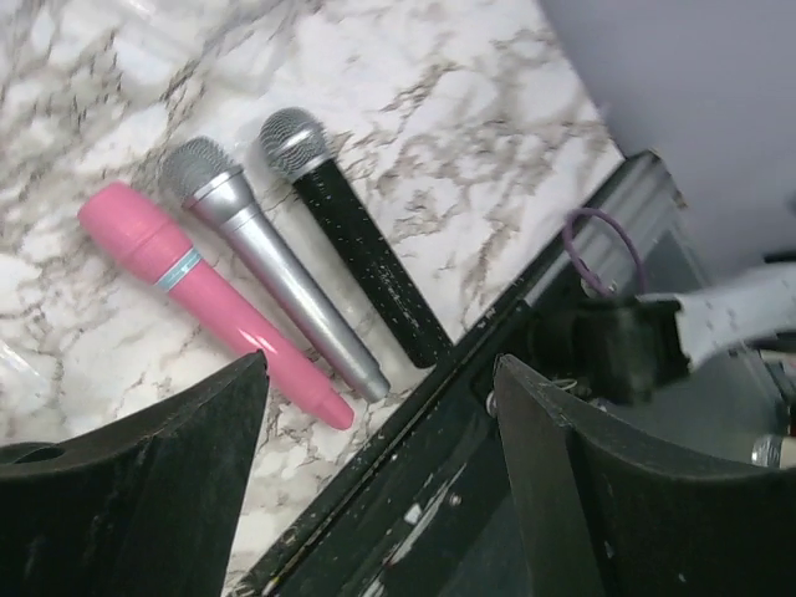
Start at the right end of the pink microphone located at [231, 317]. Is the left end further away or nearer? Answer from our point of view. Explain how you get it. Ends: left [93, 195]; right [352, 423]
Axis, right to left (right, down, forward): x=-0.63, y=-0.68, z=-0.37
Result: Nearer.
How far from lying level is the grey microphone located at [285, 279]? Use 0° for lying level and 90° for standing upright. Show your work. Ends: lower [381, 398]; upper [179, 146]
Axis, upper to lower (right, down, forward): x=0.55, y=0.77, z=0.33
Up: x=0.47, y=-0.07, z=-0.88
Result: 5°.
